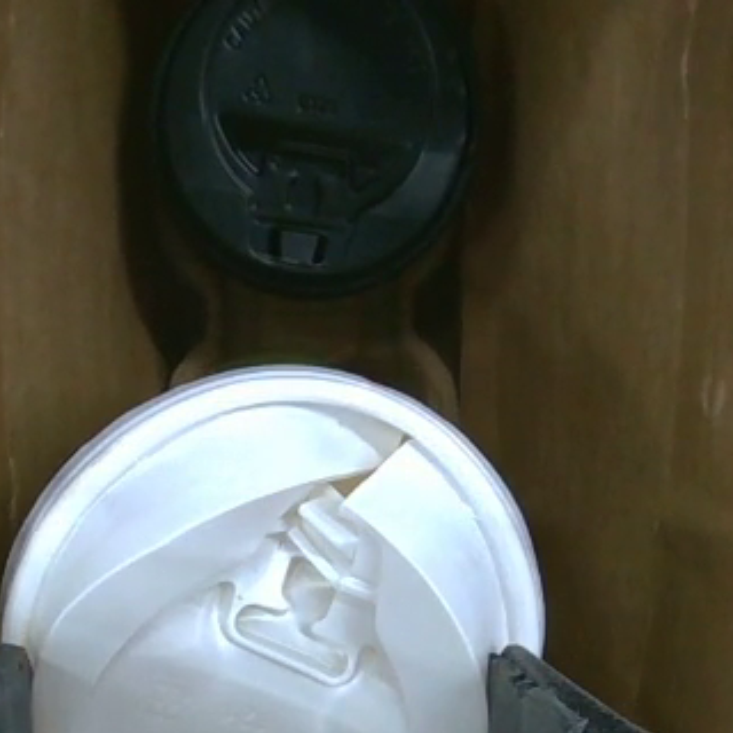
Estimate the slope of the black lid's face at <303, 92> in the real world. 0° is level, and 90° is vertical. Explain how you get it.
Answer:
Normal (right, down, forward): [0.06, 0.07, -1.00]
Up: [0.07, -0.01, -1.00]
Result: 5°
